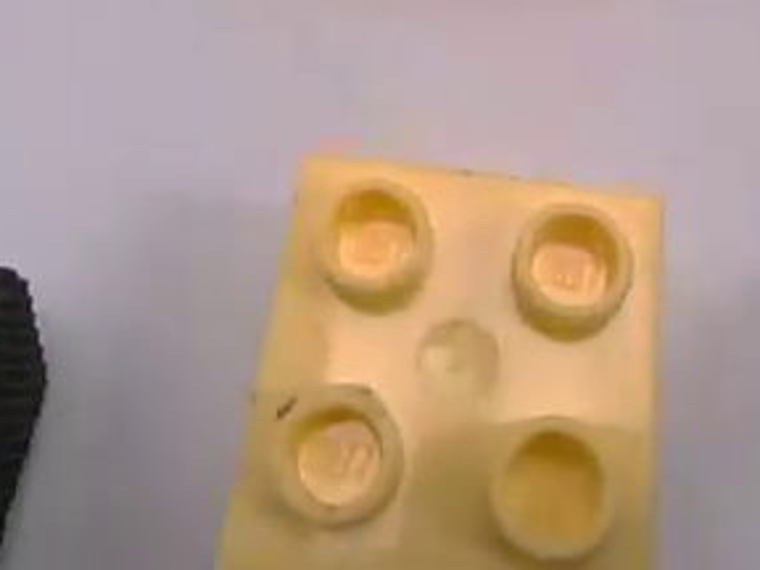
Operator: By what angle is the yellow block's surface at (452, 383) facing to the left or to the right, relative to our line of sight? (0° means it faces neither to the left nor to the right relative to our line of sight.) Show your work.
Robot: Normal (right, down, forward): (-0.06, -0.19, -0.98)
Result: 0°
